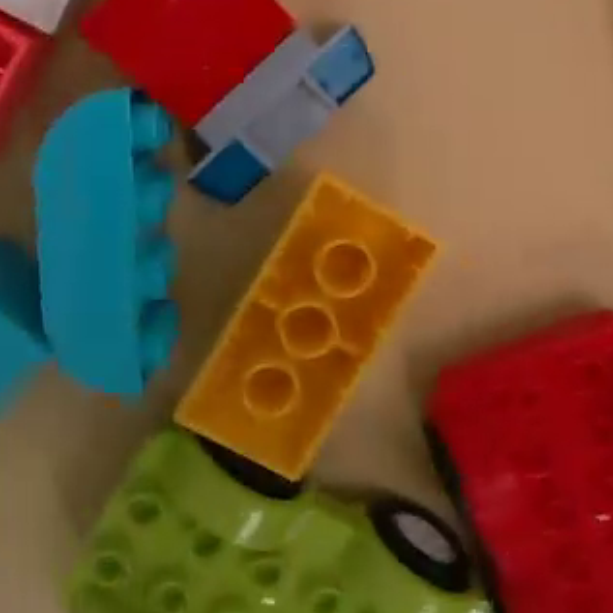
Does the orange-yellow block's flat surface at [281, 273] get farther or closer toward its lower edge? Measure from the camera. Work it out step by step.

Normal (right, down, forward): (0.03, 0.33, -0.94)
Result: Farther

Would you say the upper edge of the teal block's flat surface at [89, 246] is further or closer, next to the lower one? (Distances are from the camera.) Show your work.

Normal (right, down, forward): (0.03, 0.32, -0.95)
Result: Closer

